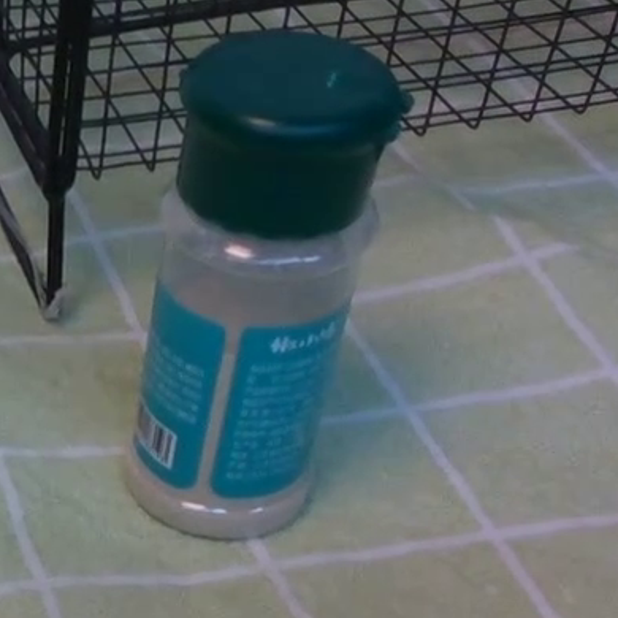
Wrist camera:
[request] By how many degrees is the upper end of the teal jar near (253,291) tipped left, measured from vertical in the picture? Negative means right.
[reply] -13
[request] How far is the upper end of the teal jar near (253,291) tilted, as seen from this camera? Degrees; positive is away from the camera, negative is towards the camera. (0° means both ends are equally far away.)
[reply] -36
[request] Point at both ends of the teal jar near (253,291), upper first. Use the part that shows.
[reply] (312,33) and (198,535)
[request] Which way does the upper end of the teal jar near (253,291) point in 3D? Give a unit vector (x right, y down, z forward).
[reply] x=0.18, y=-0.80, z=-0.57
